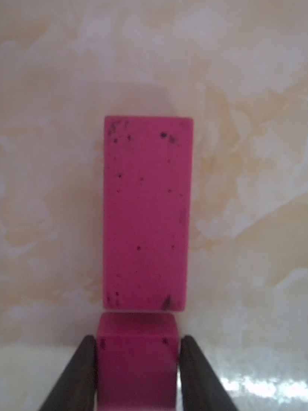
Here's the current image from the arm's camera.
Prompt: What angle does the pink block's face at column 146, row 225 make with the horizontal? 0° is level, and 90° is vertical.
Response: 1 degree

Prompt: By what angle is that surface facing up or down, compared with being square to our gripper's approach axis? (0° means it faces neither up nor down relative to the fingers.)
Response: 22 degrees up

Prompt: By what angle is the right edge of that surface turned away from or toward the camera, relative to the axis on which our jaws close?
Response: 1 degree away

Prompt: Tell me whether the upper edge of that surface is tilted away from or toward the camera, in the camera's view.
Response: toward

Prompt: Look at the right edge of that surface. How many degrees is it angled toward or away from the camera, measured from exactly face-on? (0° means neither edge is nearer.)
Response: 2 degrees away

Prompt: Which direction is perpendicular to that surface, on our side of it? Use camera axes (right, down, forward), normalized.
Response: [0.07, 0.09, -0.99]

